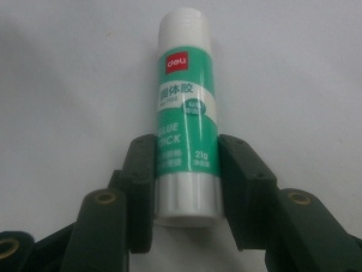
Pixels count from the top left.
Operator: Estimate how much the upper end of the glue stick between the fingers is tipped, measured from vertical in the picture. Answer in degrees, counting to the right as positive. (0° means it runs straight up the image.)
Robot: -1
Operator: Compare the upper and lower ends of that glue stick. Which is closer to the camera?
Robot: lower
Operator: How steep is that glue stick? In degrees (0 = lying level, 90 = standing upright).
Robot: 1 degree
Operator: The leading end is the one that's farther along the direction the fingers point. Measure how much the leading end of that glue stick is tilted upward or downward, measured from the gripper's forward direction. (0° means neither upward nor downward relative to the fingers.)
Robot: 46 degrees up
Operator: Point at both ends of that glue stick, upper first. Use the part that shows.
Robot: (183, 8) and (189, 227)
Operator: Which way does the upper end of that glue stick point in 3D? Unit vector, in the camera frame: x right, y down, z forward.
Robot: [-0.01, -0.90, 0.45]
